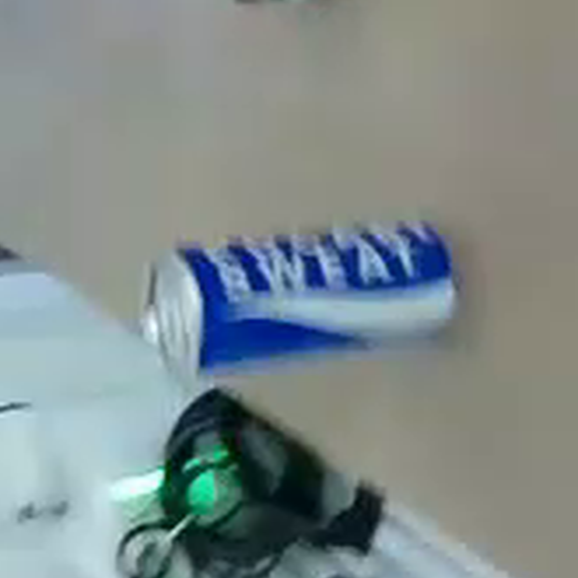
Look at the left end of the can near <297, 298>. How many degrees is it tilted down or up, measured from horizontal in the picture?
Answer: 10° down.
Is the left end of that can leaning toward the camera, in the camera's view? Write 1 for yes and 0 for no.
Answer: 1
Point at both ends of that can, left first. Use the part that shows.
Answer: <140, 324> and <453, 271>
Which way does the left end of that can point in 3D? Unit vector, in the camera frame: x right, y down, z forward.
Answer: x=-0.89, y=0.14, z=-0.43
